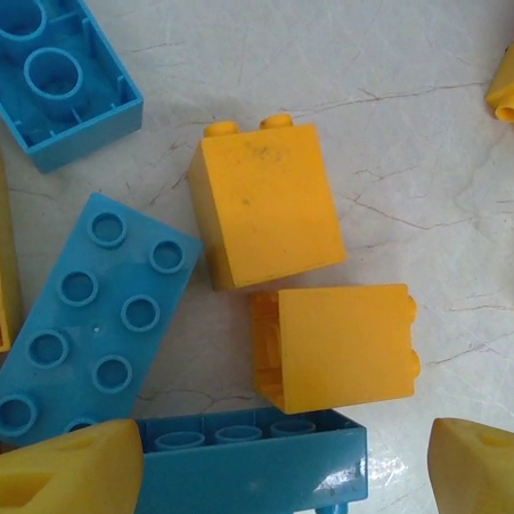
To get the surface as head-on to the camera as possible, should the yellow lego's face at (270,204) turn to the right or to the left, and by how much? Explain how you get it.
Normal (right, down, forward): (0.25, -0.10, -0.96)
Result: turn it left by 17°
